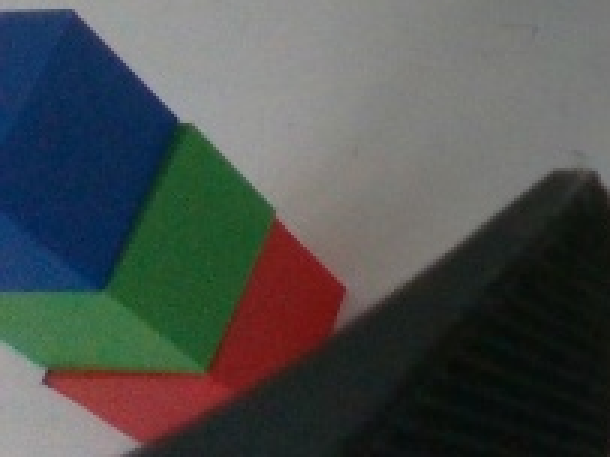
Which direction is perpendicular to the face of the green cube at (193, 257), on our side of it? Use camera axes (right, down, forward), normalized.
x=0.82, y=0.08, z=-0.56
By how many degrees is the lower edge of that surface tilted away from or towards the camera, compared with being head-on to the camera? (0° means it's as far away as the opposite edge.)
away by 9°
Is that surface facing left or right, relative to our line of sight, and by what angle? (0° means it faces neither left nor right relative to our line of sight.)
right by 52°
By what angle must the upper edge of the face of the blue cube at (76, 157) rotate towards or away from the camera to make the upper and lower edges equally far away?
turn it away from the camera by 2°
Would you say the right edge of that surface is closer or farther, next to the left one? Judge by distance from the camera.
farther
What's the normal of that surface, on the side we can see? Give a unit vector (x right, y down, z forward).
x=0.82, y=0.04, z=-0.57
